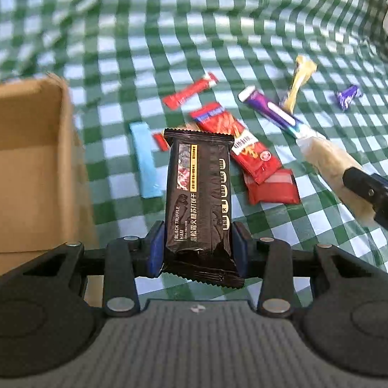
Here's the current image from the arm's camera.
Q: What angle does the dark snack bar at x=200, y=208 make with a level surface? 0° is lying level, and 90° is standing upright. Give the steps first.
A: Ends: lower x=200, y=290; upper x=201, y=127
Axis, upper to lower (right, down, forward): (-0.02, 0.86, -0.52)
Up: (0.16, -0.37, -0.92)
Result: 9 degrees
